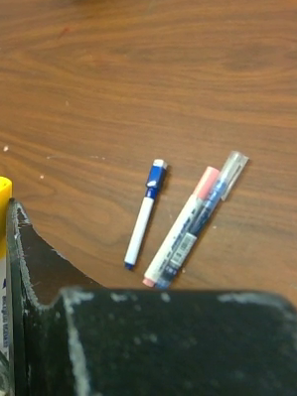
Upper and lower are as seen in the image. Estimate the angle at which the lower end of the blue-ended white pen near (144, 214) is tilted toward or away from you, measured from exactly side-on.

5 degrees toward.

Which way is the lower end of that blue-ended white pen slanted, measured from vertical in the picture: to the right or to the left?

Left.

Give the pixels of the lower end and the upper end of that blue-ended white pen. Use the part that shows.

(127, 269) and (161, 159)

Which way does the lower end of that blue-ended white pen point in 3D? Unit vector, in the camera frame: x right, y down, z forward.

[-0.29, 0.95, -0.13]

